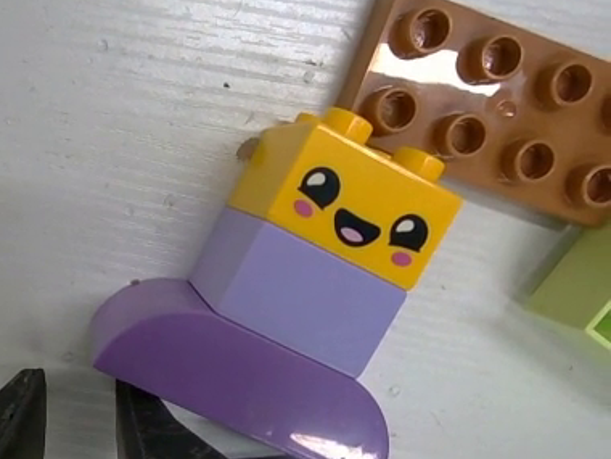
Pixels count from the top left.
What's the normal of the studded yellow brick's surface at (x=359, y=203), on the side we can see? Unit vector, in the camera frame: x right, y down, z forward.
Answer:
x=0.32, y=0.12, z=-0.94
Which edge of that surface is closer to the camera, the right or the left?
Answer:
left
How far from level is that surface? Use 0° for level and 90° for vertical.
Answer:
0°
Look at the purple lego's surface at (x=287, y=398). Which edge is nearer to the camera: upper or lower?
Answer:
upper
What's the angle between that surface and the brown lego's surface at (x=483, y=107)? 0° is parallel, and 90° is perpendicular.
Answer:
1°
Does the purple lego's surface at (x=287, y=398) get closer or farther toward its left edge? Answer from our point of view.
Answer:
closer
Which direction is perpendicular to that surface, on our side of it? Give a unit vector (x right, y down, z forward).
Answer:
x=0.30, y=0.13, z=-0.94
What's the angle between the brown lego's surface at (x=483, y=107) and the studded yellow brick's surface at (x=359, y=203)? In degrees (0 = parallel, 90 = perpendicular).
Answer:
0°
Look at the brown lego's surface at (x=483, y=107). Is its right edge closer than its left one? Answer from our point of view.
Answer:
no
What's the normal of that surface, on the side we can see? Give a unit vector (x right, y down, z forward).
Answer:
x=0.32, y=0.12, z=-0.94
